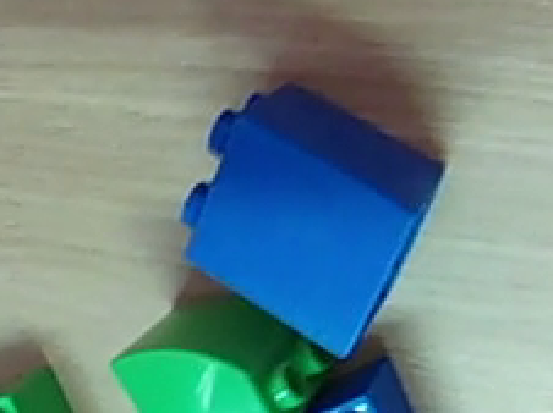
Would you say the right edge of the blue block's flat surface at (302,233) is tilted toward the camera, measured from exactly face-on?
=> yes
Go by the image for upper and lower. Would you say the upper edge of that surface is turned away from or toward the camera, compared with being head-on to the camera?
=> toward the camera
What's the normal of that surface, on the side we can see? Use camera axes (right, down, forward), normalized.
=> x=-0.34, y=0.27, z=-0.90
